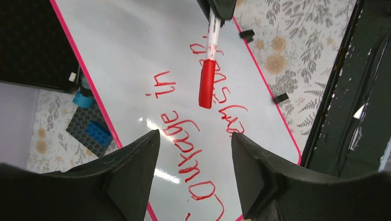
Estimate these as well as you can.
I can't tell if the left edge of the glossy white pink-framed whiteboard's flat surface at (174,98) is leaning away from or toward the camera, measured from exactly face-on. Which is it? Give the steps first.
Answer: Normal (right, down, forward): [0.43, -0.24, -0.87]
Result: toward
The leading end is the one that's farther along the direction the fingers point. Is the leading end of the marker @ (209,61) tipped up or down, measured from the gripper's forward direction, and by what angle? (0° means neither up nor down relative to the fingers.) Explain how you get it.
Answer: Ends: upper (216,9); lower (203,108)
Axis, lower to upper (right, down, forward): [0.13, -0.99, -0.01]
Fingers: [0.00, -0.76, 0.65]
Result: up by 41 degrees
